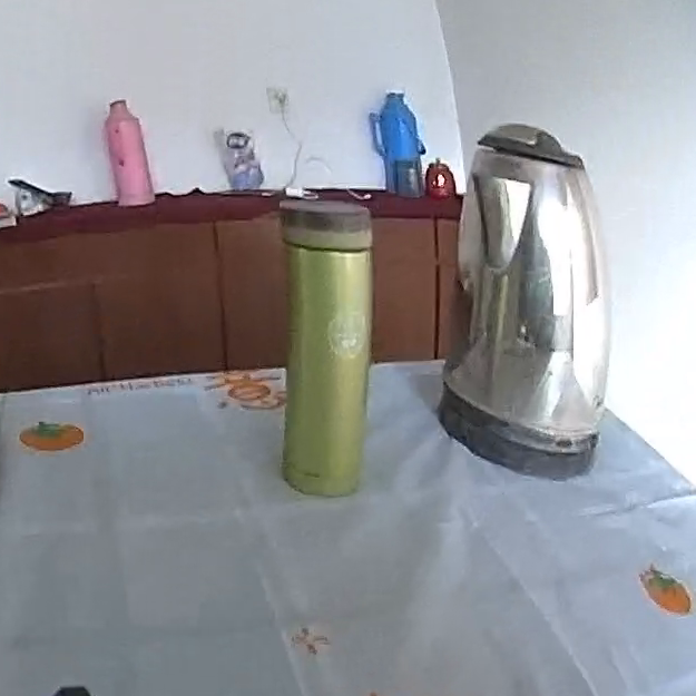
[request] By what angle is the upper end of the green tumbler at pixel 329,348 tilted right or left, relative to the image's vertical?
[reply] right by 2°
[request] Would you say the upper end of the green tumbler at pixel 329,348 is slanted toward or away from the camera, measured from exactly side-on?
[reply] toward the camera
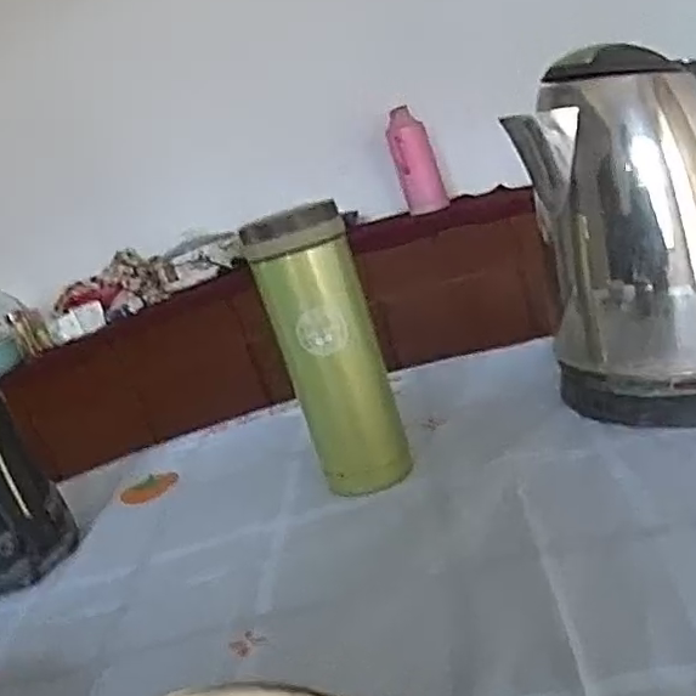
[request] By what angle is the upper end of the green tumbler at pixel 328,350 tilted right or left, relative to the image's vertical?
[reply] left by 18°
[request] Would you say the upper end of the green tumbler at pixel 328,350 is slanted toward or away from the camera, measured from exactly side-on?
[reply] toward the camera
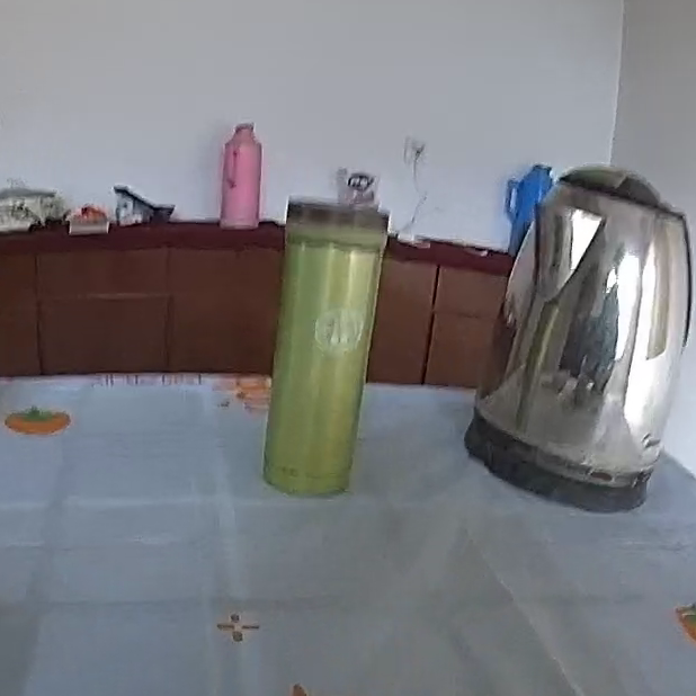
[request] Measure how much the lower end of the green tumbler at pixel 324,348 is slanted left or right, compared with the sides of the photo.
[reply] left by 8°
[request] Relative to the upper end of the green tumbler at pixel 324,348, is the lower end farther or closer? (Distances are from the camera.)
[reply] farther
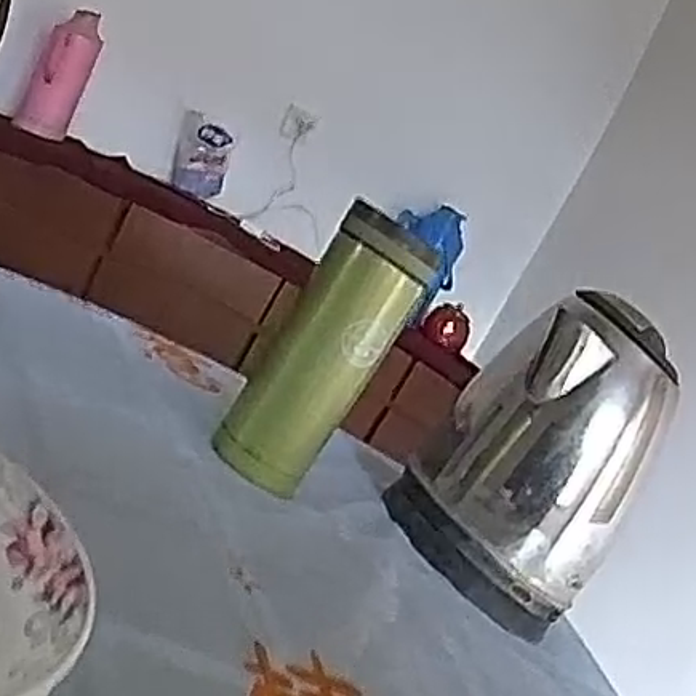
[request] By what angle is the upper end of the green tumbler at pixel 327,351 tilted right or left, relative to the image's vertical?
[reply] right by 31°
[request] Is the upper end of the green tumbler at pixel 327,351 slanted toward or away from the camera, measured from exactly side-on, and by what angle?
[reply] toward the camera by 6°
